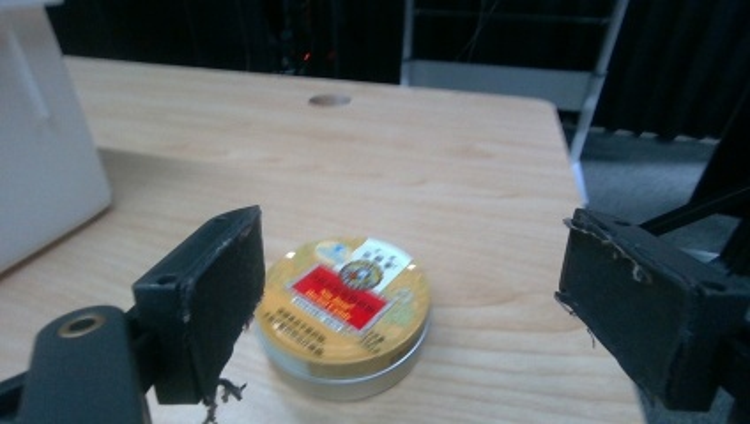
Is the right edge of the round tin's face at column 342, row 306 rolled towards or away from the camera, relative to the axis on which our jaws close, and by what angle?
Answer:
0 deg
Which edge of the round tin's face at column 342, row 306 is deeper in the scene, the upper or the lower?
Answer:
The upper edge
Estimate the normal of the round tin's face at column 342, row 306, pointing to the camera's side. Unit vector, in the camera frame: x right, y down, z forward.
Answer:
x=0.01, y=-0.83, z=-0.56
